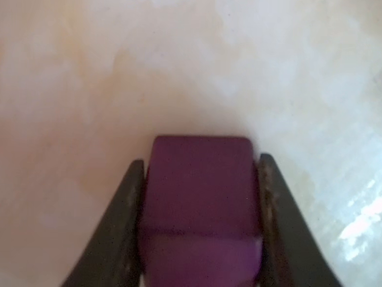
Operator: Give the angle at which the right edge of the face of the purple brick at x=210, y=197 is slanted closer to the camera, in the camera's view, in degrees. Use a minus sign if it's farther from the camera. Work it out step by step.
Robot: Normal (right, down, forward): [-0.05, -0.62, -0.78]
Result: 1
